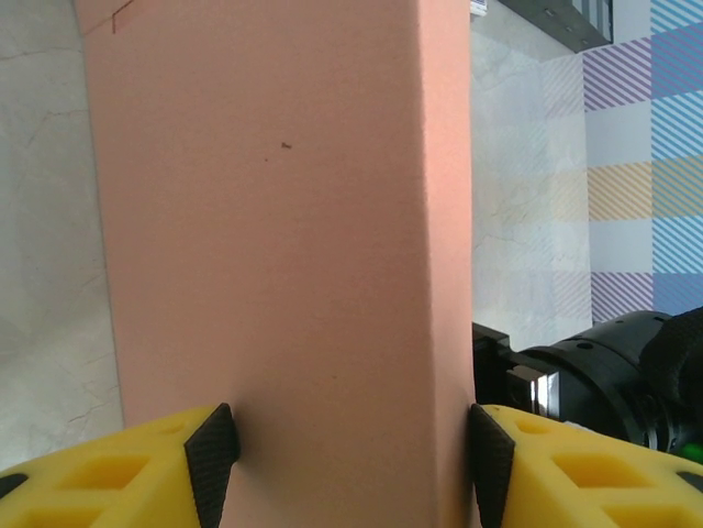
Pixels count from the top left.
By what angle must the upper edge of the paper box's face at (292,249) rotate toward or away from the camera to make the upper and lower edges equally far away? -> turn it away from the camera by 6 degrees
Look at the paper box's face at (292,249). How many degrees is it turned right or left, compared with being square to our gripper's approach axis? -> left by 34 degrees
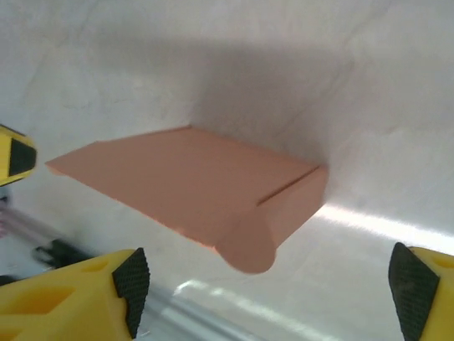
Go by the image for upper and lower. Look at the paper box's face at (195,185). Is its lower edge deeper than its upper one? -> no
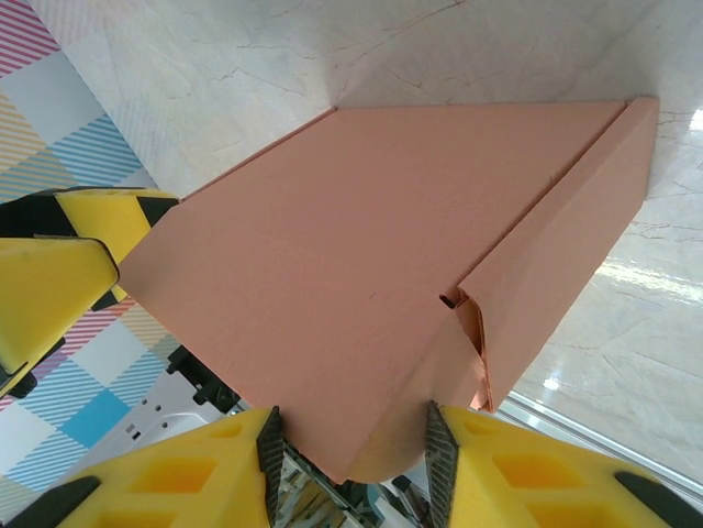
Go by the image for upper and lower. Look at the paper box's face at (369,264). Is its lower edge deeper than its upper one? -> no
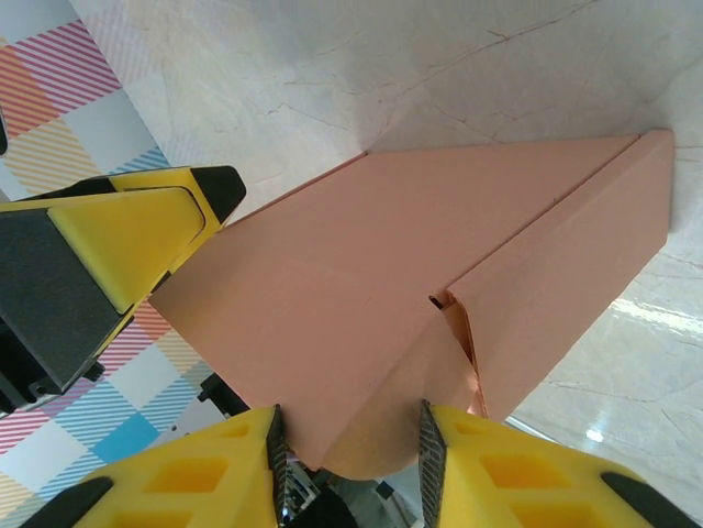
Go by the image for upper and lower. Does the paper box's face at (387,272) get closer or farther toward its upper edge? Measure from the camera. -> farther
